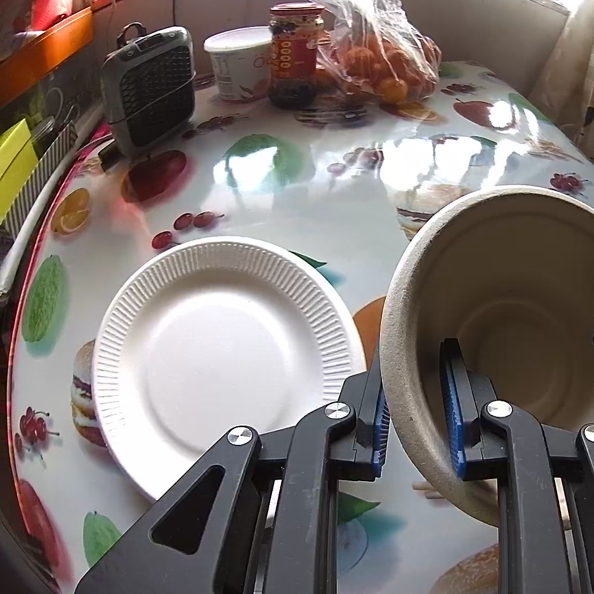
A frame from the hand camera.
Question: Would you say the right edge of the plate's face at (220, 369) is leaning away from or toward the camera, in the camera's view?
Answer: toward

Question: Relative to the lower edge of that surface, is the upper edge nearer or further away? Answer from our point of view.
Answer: further away

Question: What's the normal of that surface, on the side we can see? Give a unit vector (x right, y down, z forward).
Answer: [-0.16, -0.48, -0.86]

